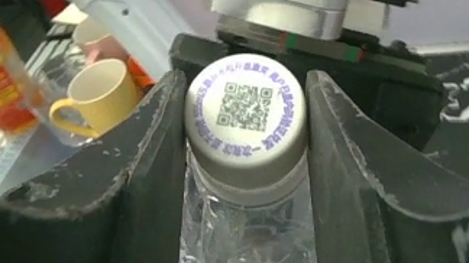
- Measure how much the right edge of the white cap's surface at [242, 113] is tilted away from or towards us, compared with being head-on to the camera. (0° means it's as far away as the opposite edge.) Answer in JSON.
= {"direction": "towards", "degrees": 1}
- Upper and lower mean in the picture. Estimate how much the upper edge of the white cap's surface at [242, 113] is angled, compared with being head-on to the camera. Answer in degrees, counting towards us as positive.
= -24
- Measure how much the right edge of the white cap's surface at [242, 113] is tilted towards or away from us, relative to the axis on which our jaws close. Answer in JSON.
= {"direction": "none", "degrees": 0}
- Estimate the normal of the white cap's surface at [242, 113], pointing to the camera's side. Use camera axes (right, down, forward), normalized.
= [-0.03, -0.38, -0.92]
